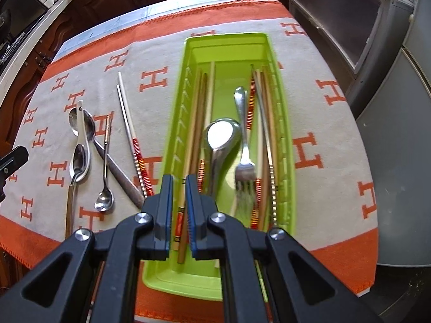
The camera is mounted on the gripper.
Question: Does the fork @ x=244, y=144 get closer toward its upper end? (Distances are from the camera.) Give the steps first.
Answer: Ends: upper x=239, y=86; lower x=245, y=202
Axis, lower to upper (right, down, forward): [0.04, -0.91, 0.42]
Result: no

